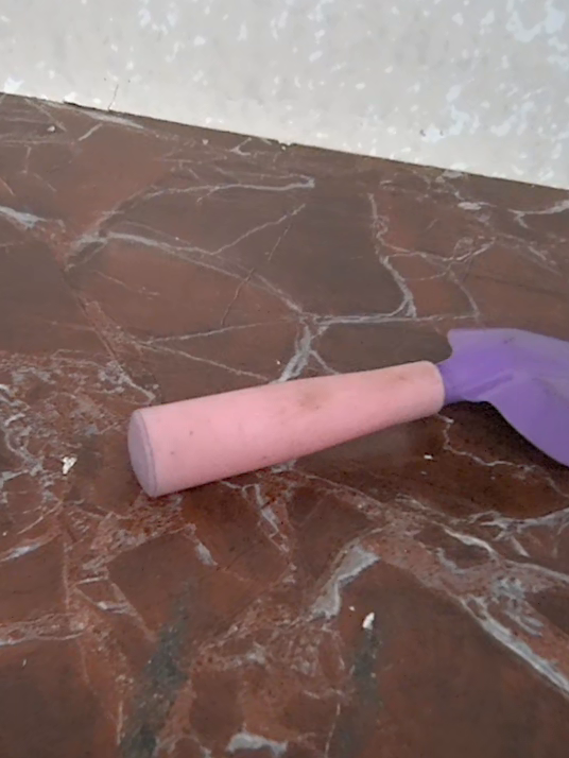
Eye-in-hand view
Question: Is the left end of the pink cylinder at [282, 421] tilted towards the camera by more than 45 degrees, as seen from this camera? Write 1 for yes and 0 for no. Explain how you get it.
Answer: Ends: left [130, 458]; right [442, 382]
Axis, right to left (right, down, forward): x=-0.91, y=0.19, z=-0.37
Result: 0

